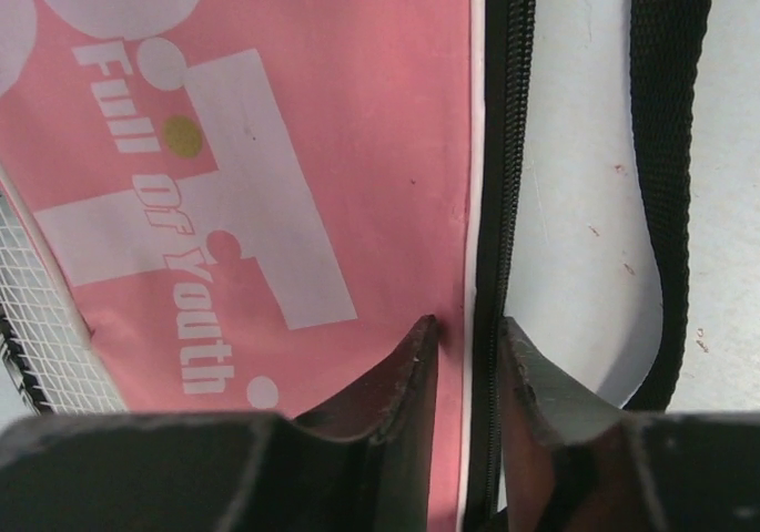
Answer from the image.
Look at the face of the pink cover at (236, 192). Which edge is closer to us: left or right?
right

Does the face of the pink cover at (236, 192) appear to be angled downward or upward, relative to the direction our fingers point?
up

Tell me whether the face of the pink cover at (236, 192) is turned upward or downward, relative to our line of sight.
down

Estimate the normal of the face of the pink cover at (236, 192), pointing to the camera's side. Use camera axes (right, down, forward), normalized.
x=-0.33, y=0.42, z=-0.85

